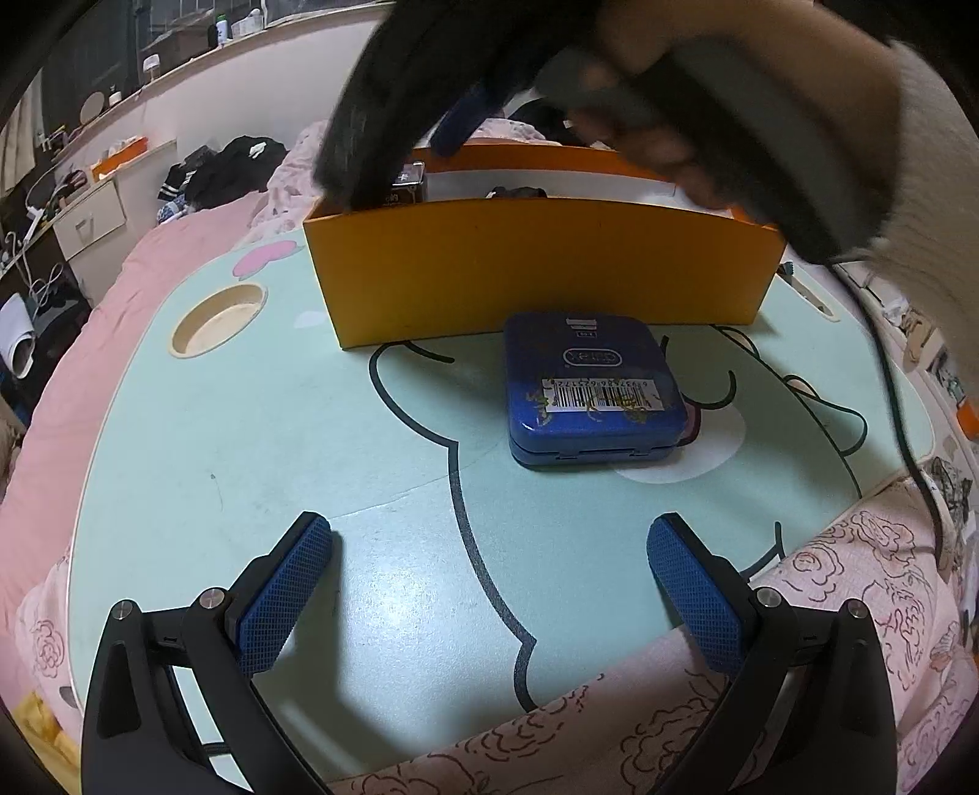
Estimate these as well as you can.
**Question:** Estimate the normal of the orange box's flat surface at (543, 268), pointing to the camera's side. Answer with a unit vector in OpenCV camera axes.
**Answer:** (0.13, 0.76, -0.64)

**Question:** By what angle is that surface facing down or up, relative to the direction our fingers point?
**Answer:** Down by 36 degrees.

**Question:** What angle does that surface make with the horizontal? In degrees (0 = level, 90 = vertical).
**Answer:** 89 degrees.

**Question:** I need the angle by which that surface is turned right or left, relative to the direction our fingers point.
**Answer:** Right by 8 degrees.

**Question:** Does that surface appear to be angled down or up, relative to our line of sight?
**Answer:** Down.

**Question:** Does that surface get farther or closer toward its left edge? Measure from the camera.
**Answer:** Closer.

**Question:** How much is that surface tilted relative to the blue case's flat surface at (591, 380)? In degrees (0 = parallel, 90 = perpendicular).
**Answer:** 89 degrees.

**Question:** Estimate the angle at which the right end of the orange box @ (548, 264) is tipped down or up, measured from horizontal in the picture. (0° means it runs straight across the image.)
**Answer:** Up by 1 degree.

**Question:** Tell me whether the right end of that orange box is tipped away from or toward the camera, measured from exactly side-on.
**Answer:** Away.

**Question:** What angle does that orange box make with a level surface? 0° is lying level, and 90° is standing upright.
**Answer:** 1 degree.

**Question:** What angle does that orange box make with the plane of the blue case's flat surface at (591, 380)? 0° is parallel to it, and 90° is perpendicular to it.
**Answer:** 2 degrees.

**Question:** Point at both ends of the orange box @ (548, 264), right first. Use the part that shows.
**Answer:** (784, 280) and (310, 289)

